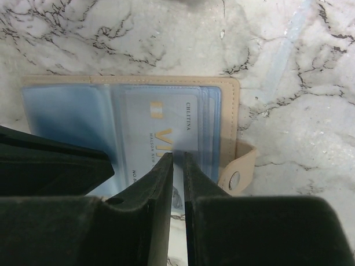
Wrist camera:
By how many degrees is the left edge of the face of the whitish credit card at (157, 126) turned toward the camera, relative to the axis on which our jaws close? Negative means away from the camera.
-15
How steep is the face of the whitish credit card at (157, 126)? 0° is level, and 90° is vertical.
6°.
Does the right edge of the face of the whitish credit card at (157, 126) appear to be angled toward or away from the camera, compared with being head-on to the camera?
Toward.
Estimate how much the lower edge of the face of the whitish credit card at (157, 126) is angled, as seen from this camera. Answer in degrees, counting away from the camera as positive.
13
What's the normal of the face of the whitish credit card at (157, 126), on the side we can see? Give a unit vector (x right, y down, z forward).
(-0.30, 0.24, -0.93)
